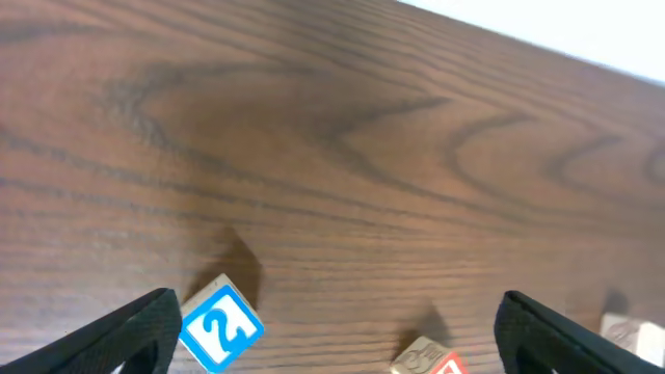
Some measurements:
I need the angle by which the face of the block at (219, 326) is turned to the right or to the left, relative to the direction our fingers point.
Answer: 23° to the right
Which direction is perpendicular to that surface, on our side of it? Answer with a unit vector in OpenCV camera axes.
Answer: [0.33, -0.08, -0.94]
